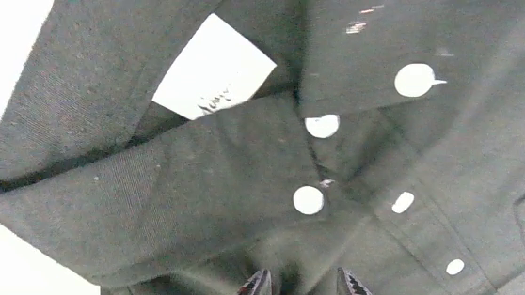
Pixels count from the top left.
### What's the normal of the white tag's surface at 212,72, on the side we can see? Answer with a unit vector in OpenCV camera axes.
(0.25, 0.49, -0.84)

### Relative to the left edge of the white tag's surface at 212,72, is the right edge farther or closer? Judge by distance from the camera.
farther

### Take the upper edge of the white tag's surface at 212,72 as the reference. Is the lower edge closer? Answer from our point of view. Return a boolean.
false

